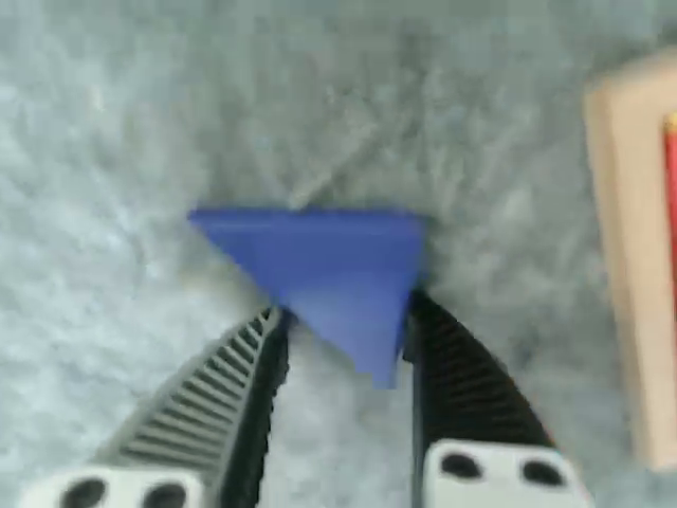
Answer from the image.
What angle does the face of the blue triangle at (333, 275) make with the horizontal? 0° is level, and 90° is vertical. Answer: 4°.
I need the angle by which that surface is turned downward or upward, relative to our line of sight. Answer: Down by 34°.
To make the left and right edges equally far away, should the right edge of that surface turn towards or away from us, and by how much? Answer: 0°.
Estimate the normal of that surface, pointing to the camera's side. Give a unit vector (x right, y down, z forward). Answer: x=0.00, y=0.51, z=-0.86
